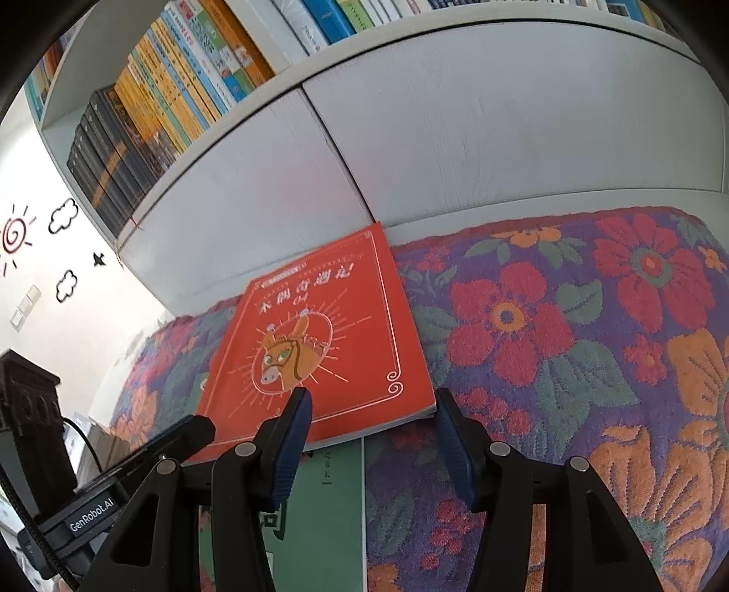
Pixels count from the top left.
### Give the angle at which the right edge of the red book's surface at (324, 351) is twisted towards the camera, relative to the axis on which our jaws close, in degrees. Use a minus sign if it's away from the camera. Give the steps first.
Normal (right, down, forward): [-0.40, -0.74, -0.54]
Line between the fingertips: [1.00, 0.00, -0.01]
Result: 24

